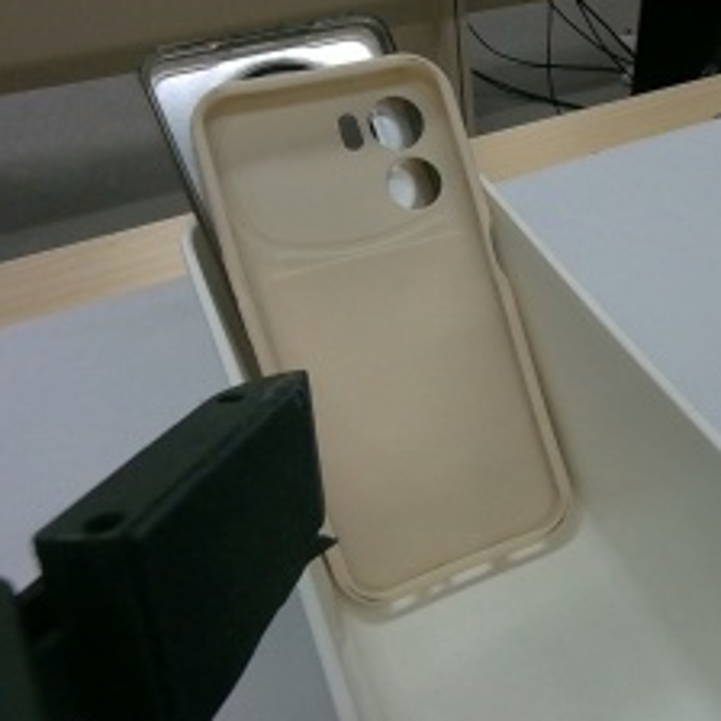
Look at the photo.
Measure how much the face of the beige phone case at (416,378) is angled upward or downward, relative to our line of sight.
up by 1 degree
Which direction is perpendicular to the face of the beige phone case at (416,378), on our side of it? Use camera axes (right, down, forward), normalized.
(0.02, -0.04, -1.00)
